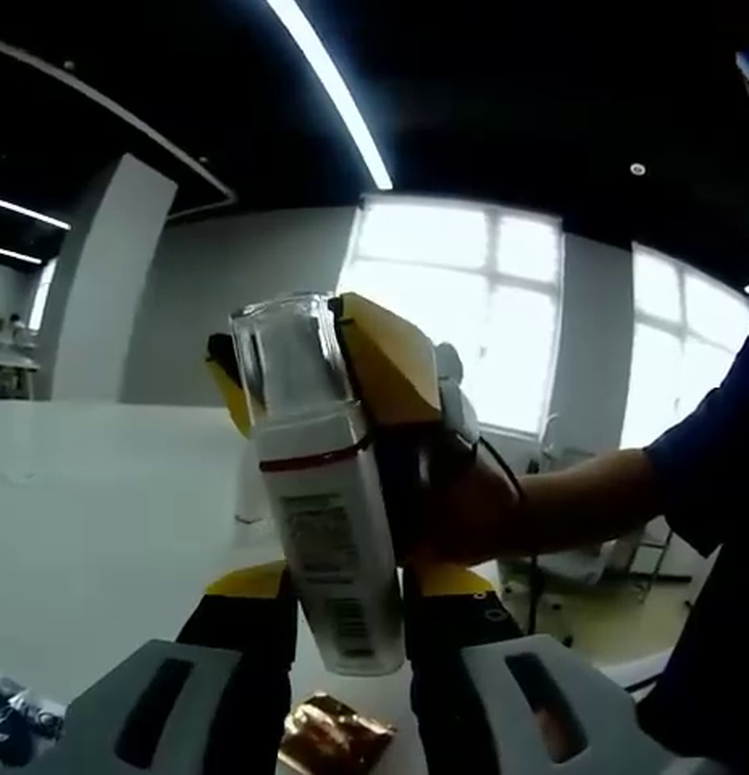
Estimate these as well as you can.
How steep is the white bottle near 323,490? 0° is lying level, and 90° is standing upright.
66°

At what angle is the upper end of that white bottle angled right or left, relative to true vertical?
24° left

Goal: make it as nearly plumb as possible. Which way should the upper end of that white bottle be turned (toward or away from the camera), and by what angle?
turn it 3° away from the camera

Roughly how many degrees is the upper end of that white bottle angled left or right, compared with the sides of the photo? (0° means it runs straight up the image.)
14° left

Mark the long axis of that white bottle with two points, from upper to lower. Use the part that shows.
280,298 and 374,676

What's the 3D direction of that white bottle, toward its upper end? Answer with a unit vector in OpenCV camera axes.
[-0.21, -0.98, -0.04]

